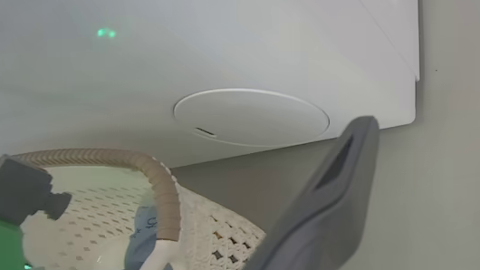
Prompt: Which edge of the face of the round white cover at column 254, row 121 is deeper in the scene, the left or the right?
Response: left

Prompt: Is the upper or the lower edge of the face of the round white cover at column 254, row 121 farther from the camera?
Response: lower

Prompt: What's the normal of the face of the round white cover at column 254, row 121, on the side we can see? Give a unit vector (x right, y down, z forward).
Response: (-0.12, 0.91, -0.39)

